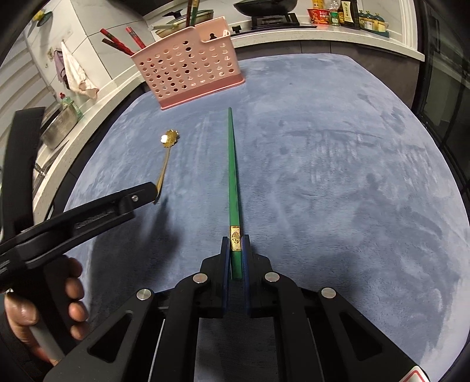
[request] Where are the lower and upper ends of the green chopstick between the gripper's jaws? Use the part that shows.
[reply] <237, 279> and <230, 107>
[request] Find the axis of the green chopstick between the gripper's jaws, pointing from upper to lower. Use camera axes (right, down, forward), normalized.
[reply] x=0.04, y=0.77, z=-0.64
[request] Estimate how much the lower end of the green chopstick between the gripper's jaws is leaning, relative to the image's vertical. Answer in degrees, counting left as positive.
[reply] -2
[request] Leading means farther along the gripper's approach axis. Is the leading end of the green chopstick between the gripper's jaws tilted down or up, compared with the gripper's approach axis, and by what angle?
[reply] 37° up
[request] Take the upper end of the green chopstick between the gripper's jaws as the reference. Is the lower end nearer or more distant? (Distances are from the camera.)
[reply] nearer
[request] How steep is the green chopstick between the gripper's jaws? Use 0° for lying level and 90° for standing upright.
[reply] 5°
